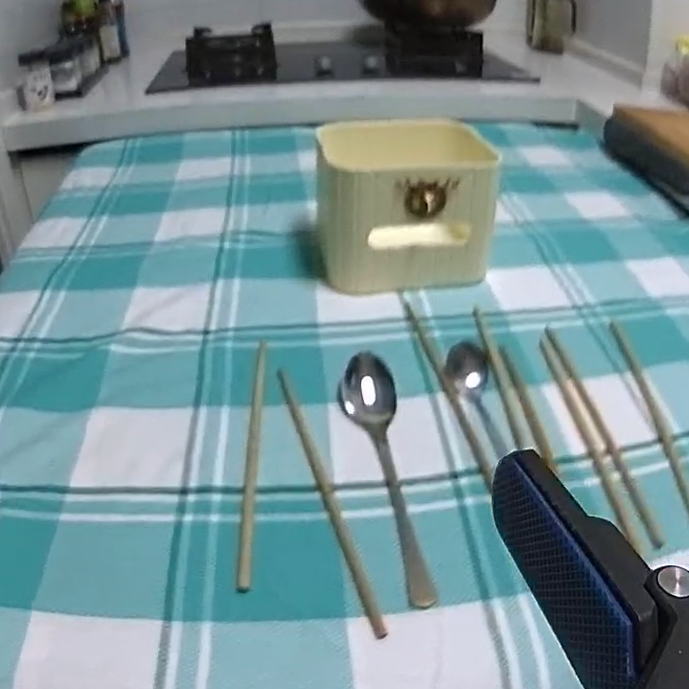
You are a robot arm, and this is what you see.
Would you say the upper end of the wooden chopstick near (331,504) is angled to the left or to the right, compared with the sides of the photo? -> To the left
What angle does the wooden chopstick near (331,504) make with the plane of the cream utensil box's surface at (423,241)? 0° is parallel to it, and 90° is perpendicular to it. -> 80 degrees
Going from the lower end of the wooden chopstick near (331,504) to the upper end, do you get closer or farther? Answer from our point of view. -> Farther
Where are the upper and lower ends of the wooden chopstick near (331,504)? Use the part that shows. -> (279,369) and (382,638)
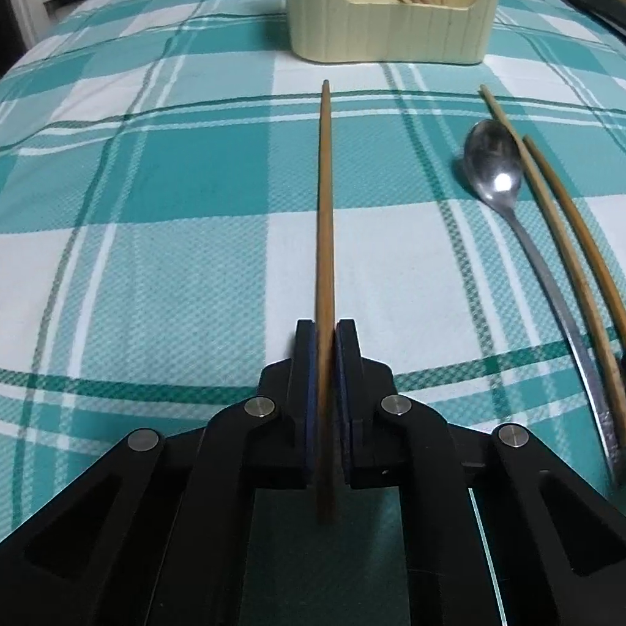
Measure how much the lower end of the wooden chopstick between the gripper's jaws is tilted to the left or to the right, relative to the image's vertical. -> 0 degrees
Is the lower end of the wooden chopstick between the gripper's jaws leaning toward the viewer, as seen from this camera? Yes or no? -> Yes
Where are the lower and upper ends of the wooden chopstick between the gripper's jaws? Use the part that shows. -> (324,523) and (324,80)
